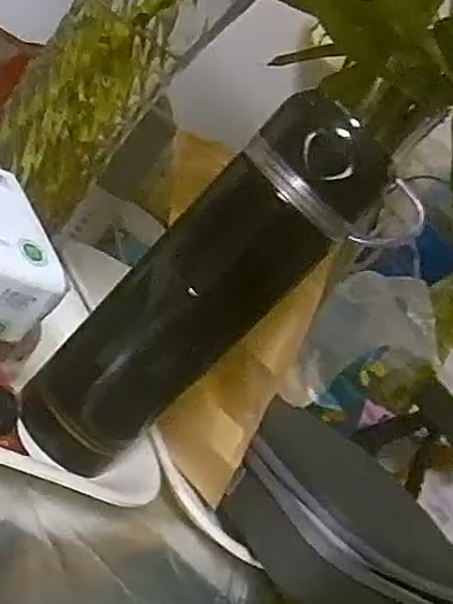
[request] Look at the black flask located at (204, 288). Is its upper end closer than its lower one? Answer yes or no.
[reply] yes
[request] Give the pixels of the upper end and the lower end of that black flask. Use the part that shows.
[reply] (362, 123) and (39, 455)
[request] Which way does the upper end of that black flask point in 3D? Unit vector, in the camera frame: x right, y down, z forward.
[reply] [0.70, -0.68, -0.23]
